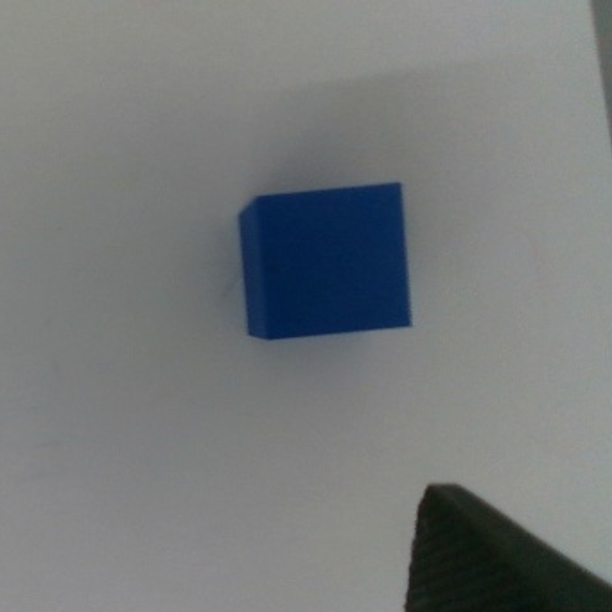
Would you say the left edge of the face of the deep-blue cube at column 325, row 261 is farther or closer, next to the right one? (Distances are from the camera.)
Closer.
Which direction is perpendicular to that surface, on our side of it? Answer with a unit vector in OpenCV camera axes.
x=0.16, y=0.03, z=-0.99
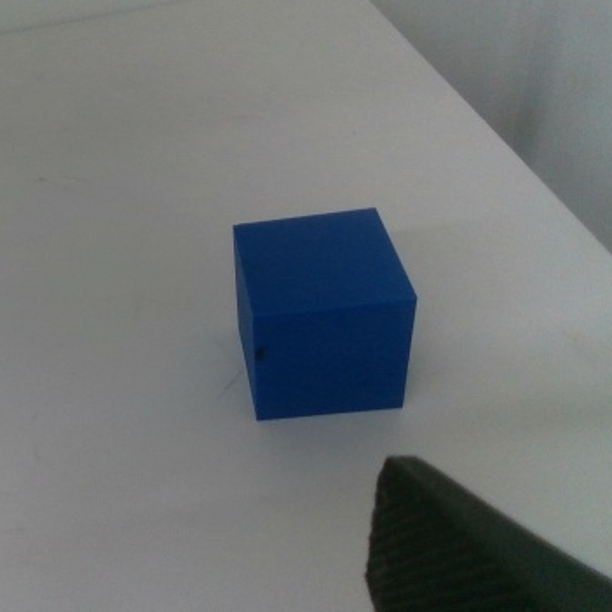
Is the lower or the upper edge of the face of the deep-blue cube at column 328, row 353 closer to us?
The upper edge.
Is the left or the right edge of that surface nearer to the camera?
The left edge.
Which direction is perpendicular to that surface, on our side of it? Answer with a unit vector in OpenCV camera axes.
x=0.17, y=0.66, z=-0.73
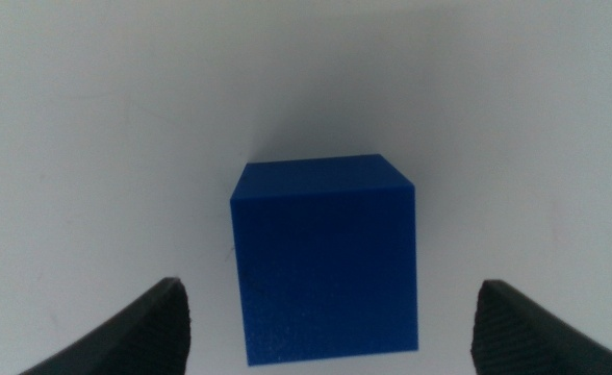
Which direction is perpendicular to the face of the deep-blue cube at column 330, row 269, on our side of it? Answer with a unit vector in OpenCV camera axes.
x=-0.01, y=0.25, z=-0.97
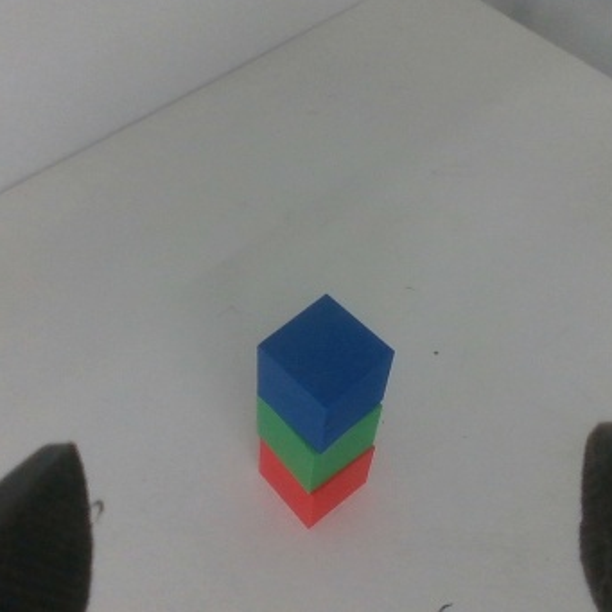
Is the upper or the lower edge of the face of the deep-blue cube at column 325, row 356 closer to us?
The lower edge.
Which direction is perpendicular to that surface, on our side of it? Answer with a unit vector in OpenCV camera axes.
x=0.01, y=-0.50, z=-0.86
